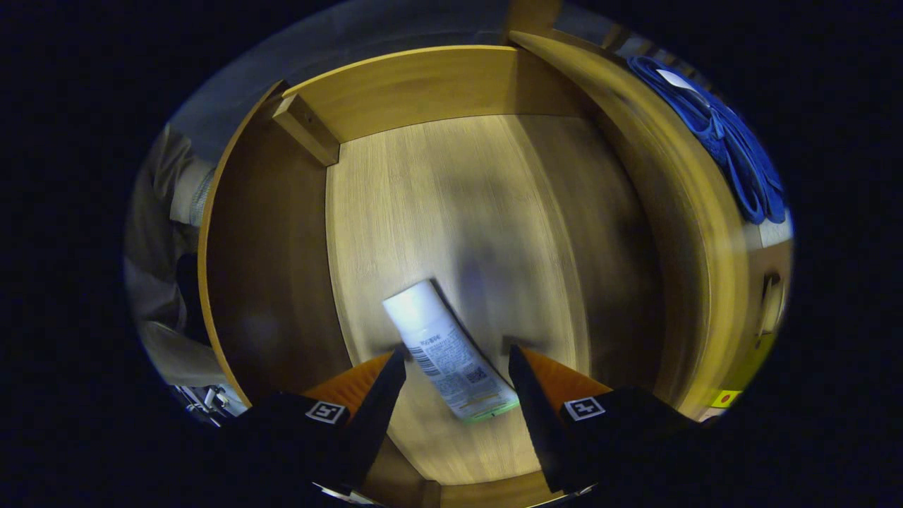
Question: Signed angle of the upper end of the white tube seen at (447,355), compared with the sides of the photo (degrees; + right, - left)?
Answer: -36

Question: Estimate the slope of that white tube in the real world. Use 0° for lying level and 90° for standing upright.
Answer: 0 degrees.

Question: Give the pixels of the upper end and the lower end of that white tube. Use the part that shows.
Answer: (403,289) and (496,417)

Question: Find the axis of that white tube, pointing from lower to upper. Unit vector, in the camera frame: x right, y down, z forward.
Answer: [-0.49, -0.86, 0.16]

